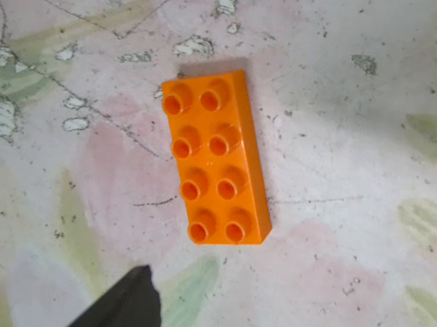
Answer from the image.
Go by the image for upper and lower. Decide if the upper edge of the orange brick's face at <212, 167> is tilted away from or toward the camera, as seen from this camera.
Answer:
toward
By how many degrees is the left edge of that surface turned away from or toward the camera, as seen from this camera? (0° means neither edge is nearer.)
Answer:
away by 33°
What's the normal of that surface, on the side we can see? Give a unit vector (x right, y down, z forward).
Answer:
(-0.49, 0.36, -0.79)
